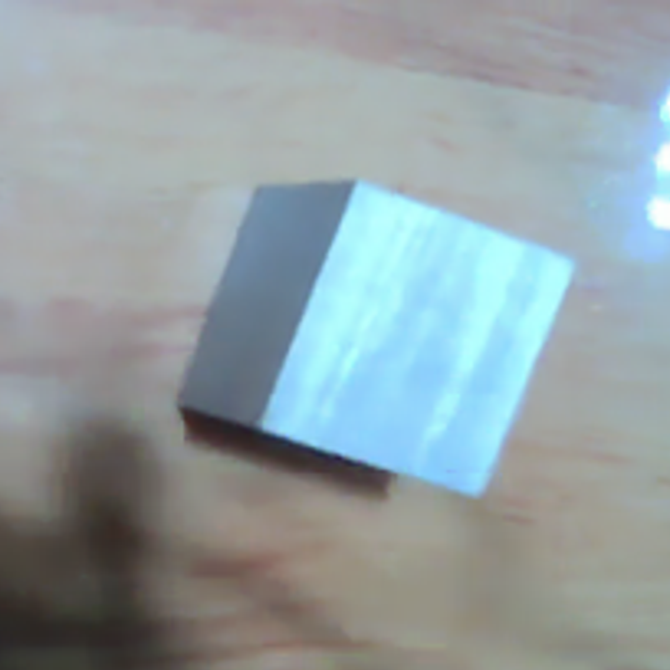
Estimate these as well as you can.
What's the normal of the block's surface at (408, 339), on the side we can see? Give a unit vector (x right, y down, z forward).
(0.40, 0.07, -0.91)
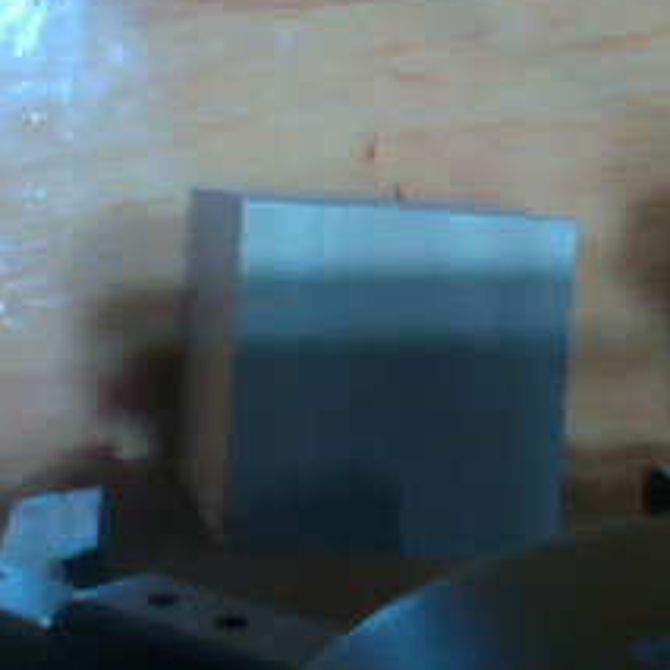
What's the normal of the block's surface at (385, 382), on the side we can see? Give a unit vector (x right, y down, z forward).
(0.22, 0.13, -0.97)
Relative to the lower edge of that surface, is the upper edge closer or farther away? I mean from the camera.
closer
